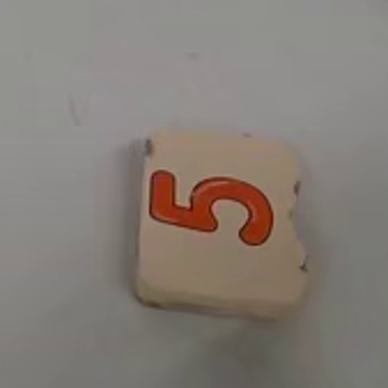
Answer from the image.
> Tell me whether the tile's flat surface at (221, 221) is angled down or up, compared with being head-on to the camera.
Up
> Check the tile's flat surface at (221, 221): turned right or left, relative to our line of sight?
Right
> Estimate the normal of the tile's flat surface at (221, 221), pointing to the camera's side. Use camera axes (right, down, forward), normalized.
[0.24, -0.65, -0.72]
